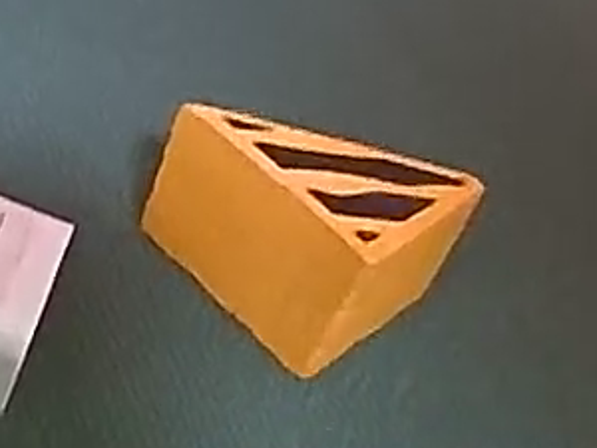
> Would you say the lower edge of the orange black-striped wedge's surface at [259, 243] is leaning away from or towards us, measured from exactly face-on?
away from us
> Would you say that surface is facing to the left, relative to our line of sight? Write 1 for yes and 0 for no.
1
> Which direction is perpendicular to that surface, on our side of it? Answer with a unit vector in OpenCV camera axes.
(-0.58, 0.32, -0.75)
